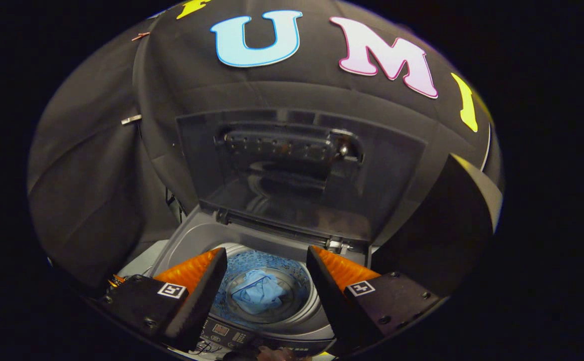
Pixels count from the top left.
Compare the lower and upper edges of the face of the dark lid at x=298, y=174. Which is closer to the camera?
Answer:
Upper.
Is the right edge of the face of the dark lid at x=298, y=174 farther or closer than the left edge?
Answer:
Closer.
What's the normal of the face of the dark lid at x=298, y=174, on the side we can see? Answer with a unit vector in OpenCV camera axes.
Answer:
[-0.26, 0.49, -0.83]
